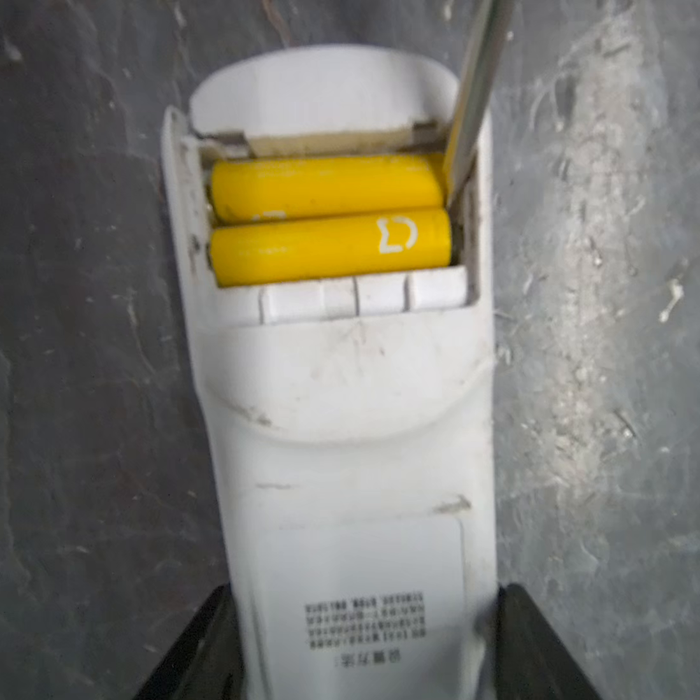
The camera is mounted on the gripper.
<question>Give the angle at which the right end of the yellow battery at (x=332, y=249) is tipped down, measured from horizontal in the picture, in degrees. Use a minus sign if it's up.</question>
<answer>-6</answer>
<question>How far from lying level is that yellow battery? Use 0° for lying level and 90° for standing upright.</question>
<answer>3°</answer>
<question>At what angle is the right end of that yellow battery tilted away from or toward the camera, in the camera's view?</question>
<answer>Toward by 3°</answer>
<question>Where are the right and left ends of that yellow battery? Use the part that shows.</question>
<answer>(x=450, y=235) and (x=211, y=262)</answer>
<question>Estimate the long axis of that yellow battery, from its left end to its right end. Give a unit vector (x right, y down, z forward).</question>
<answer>x=0.99, y=-0.11, z=-0.04</answer>
